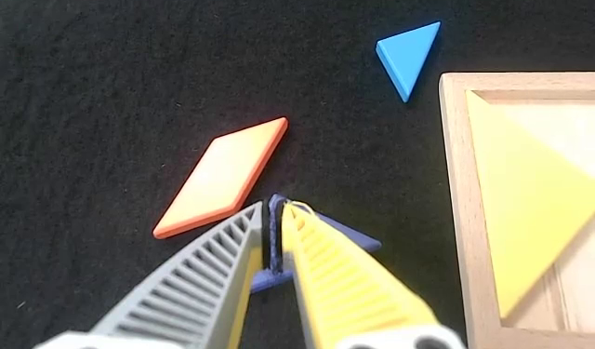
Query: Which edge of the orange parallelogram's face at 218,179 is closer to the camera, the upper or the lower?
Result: The lower edge
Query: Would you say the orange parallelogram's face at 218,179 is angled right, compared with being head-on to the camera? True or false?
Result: False
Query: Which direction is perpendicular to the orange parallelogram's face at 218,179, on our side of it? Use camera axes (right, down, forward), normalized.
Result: x=-0.14, y=-0.40, z=-0.91
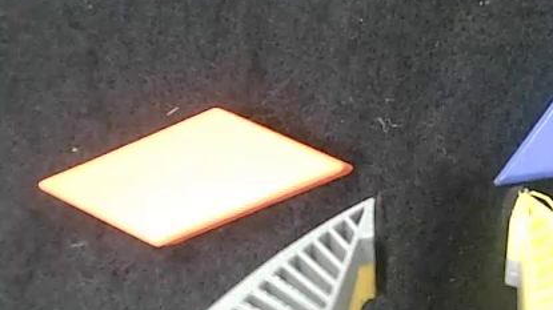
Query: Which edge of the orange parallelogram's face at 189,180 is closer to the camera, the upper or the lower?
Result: The lower edge
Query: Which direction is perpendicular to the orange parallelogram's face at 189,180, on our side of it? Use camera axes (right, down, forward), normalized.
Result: x=-0.38, y=-0.16, z=-0.91
